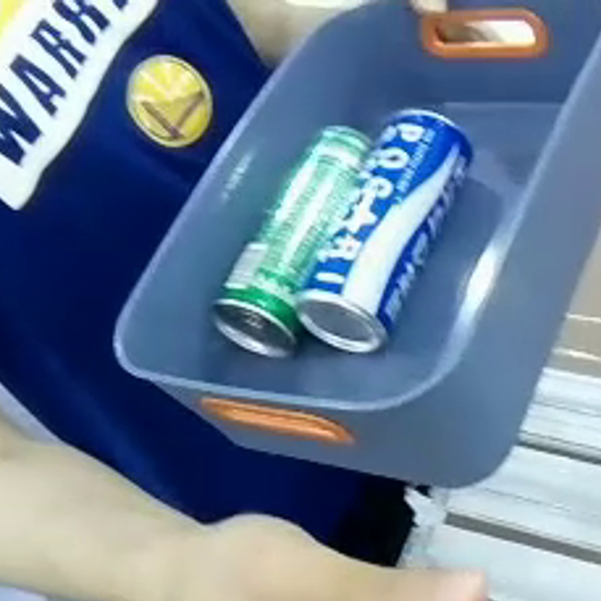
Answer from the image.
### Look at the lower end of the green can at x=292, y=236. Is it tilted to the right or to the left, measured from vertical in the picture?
To the left.

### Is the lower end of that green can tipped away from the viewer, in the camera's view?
No.

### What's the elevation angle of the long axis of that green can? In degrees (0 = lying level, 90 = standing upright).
4 degrees.

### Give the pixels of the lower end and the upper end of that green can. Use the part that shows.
x=237, y=345 and x=350, y=128

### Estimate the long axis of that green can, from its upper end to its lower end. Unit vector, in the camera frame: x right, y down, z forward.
(-0.39, 0.84, -0.38)

